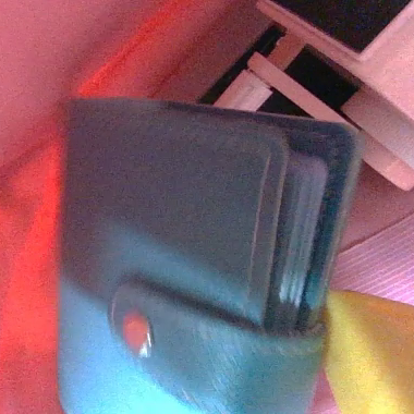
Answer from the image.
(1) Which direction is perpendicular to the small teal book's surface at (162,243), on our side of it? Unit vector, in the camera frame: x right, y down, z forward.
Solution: x=-0.49, y=0.11, z=-0.86
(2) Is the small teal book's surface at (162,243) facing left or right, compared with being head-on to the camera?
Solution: Left.
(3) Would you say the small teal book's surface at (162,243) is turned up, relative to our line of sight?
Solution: No.
